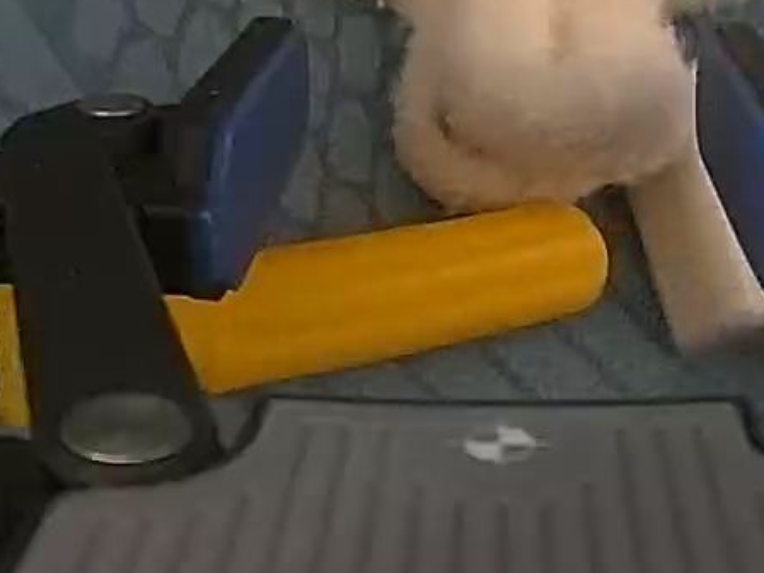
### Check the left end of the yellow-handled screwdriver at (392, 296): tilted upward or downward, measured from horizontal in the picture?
Downward

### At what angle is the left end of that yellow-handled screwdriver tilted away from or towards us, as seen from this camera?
22° towards us

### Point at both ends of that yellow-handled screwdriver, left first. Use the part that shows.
(178, 340) and (605, 242)

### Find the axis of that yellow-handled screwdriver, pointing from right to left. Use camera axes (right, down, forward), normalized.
(-0.91, 0.22, -0.36)

